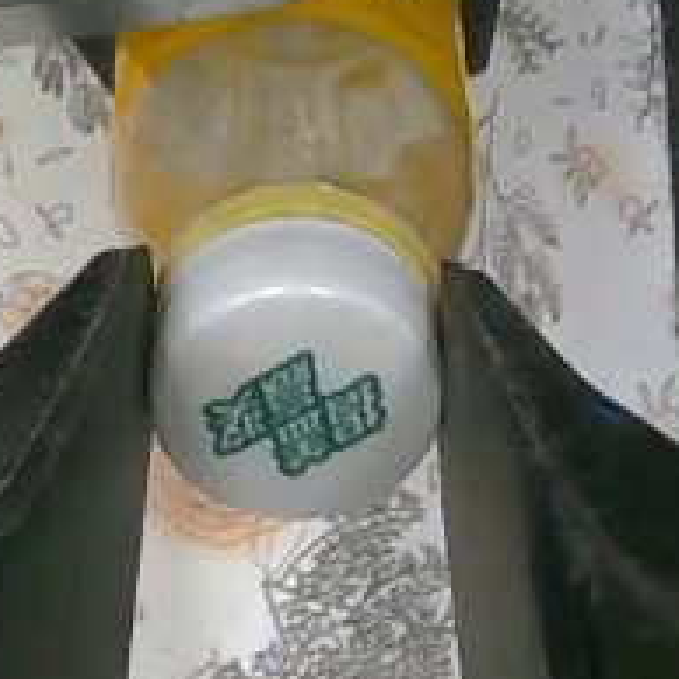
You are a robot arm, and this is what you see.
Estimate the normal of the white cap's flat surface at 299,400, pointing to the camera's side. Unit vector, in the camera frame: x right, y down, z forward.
x=0.10, y=0.48, z=-0.87
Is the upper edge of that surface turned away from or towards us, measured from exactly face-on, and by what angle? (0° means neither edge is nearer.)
Towards by 31 degrees.
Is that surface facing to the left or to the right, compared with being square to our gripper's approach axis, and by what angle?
Right by 6 degrees.
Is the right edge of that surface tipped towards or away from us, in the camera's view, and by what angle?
Away by 5 degrees.
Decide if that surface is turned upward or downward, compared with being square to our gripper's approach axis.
Up.
